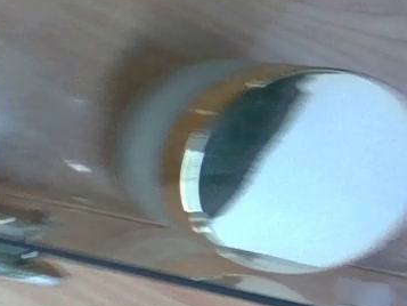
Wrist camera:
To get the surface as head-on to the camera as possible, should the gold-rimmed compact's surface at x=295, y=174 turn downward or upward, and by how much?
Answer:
turn it 11 deg up
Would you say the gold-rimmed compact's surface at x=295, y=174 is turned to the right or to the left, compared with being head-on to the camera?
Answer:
right
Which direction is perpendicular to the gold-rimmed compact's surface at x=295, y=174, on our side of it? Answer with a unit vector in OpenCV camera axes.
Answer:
[0.44, 0.14, -0.89]
